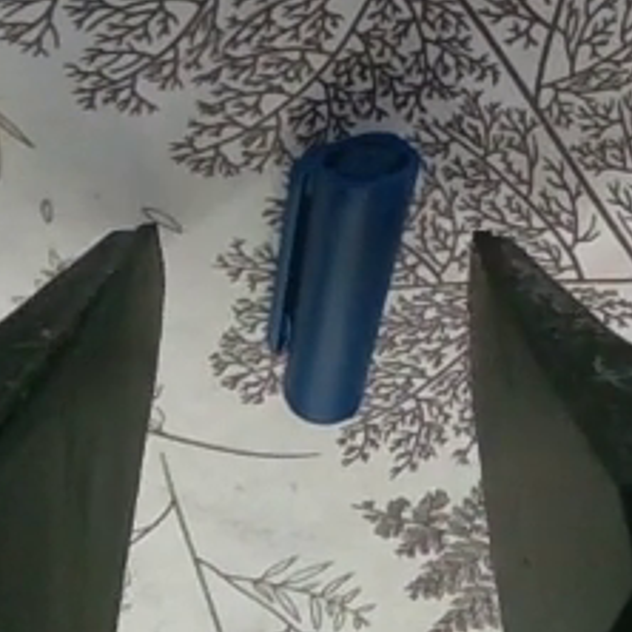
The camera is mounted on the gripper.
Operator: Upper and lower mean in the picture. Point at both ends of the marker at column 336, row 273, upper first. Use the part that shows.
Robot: column 358, row 128 and column 313, row 422
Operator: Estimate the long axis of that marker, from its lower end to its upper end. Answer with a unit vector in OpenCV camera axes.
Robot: x=0.11, y=-0.73, z=-0.68
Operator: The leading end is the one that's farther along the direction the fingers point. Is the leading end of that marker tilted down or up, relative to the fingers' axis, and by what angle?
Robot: Up by 73°.
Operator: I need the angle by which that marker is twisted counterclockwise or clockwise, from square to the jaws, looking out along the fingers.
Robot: Clockwise by 7°.
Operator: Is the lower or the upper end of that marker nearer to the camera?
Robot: Upper.
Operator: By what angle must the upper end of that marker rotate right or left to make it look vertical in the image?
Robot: Turn it left by 9°.
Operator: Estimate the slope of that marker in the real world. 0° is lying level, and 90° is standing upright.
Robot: 1°.
